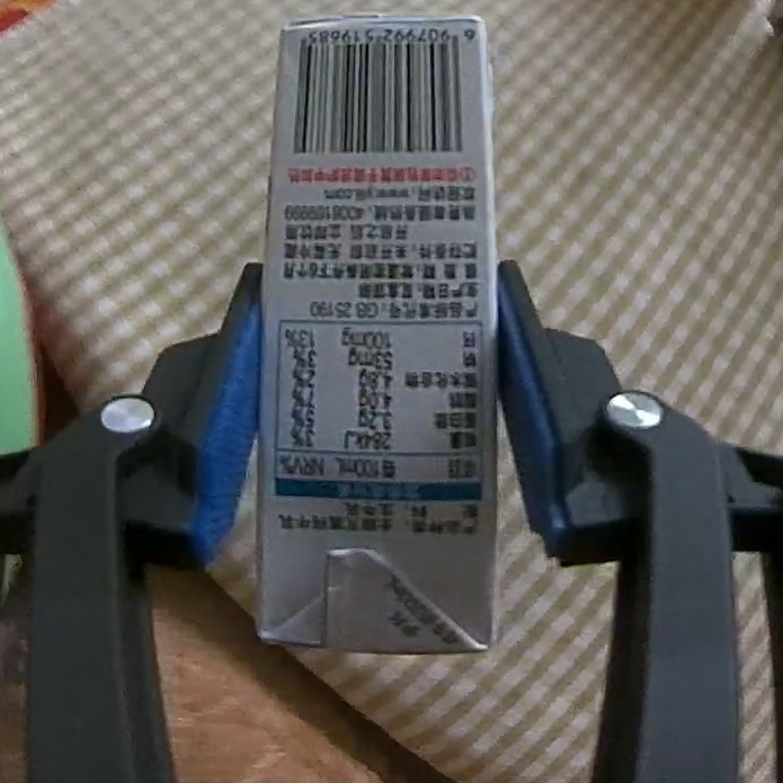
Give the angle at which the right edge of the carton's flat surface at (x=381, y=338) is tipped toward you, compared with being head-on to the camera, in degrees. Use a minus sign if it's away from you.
4
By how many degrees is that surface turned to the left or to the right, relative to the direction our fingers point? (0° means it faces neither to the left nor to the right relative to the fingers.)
6° to the left
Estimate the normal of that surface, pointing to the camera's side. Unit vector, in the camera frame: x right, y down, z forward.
[-0.06, -0.01, -1.00]
